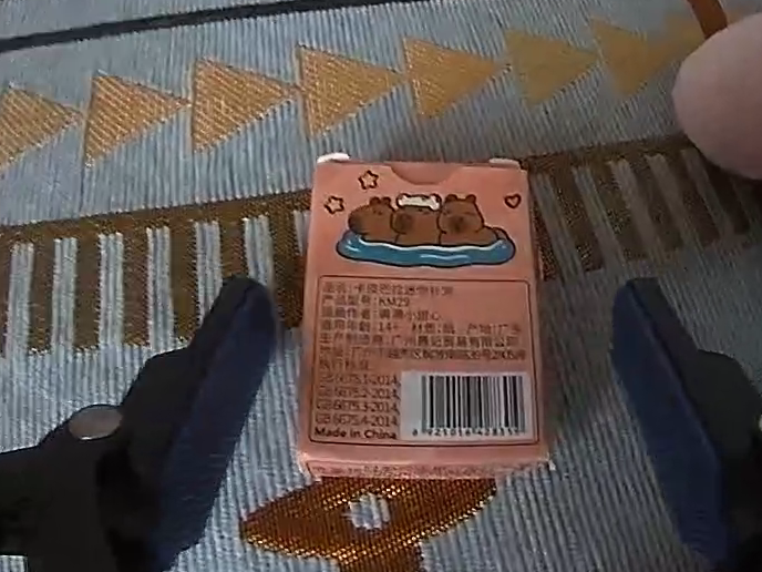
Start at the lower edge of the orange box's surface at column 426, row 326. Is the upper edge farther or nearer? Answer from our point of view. farther
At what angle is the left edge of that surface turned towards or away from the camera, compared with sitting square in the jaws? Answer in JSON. {"direction": "towards", "degrees": 4}
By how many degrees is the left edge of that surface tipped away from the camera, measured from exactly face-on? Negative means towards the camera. -4
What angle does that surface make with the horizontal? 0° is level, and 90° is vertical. 5°
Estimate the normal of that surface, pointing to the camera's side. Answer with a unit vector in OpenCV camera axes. x=0.01, y=-0.33, z=-0.94
